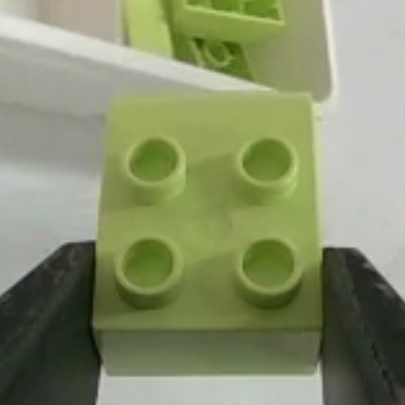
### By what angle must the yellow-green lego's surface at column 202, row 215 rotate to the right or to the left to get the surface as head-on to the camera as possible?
turn it 1 deg left

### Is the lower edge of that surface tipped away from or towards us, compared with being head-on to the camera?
towards

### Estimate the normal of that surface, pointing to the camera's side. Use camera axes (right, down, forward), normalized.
x=0.02, y=-0.43, z=-0.90

